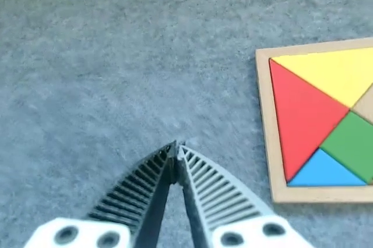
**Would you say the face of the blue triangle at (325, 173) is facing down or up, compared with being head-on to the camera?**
Up.

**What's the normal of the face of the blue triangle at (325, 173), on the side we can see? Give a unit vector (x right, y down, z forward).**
[-0.18, -0.32, -0.93]

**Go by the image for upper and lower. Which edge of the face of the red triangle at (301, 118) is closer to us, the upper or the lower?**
Lower.

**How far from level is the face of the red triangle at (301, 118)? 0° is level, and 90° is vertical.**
1 degree.

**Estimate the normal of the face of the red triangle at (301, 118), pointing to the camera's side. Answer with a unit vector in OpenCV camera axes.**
[-0.19, -0.34, -0.92]

